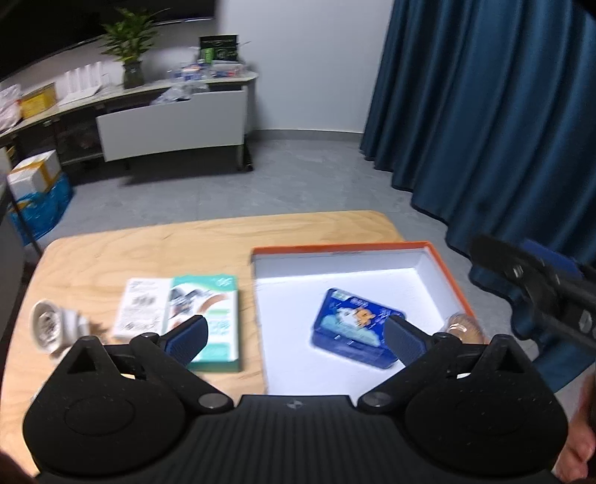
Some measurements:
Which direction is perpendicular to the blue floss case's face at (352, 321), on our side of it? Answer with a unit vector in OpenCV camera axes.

(0.06, -0.72, -0.69)

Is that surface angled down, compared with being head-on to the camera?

No

